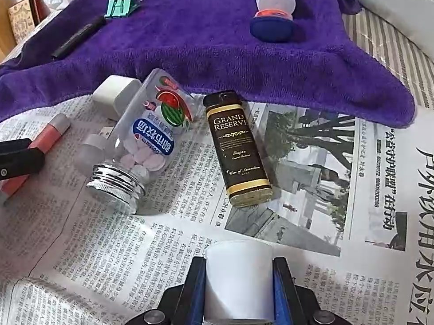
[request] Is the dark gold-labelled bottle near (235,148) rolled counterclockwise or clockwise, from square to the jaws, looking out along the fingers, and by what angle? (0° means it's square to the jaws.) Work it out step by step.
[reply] Ends: upper (218,91); lower (252,205)
Axis, lower to upper (right, down, forward): (-0.20, -0.81, 0.55)
Fingers: (0.08, -0.14, 0.99)
Result: 18° CCW
